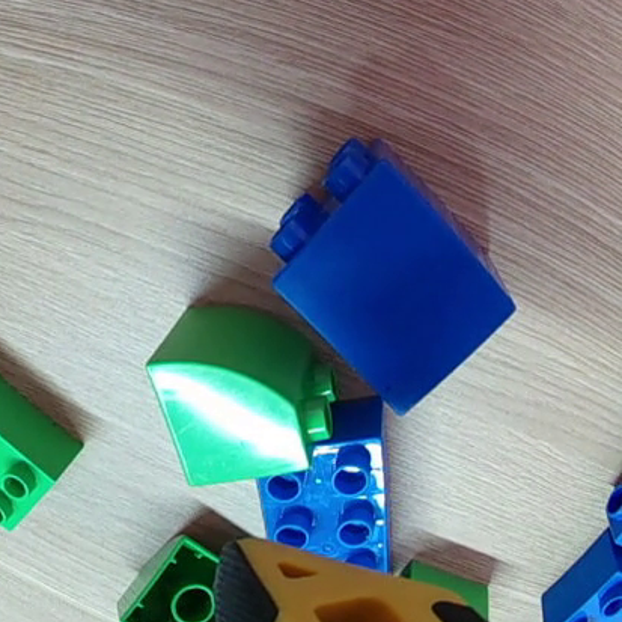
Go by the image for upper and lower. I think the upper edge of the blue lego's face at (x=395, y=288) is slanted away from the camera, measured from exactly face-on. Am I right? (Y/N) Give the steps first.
Normal (right, down, forward): x=-0.08, y=0.37, z=-0.93
Result: N
